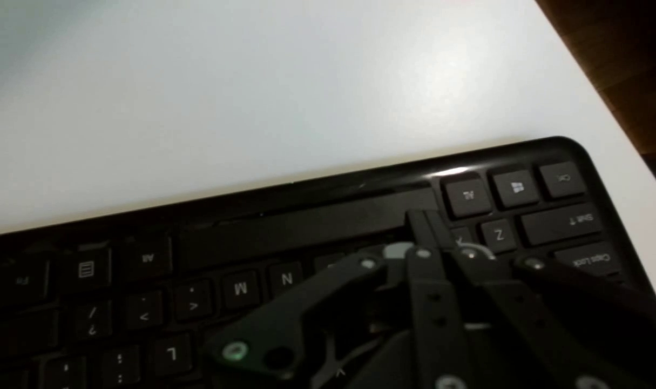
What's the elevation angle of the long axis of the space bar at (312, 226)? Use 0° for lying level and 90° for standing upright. 0 deg
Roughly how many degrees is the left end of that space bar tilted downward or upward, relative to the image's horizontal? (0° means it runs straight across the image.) 12 deg down
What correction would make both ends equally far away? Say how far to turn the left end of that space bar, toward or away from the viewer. turn it 1 deg away from the viewer
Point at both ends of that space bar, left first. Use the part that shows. (180, 255) and (435, 200)
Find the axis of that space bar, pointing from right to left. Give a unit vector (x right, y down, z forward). [-0.98, 0.20, -0.08]
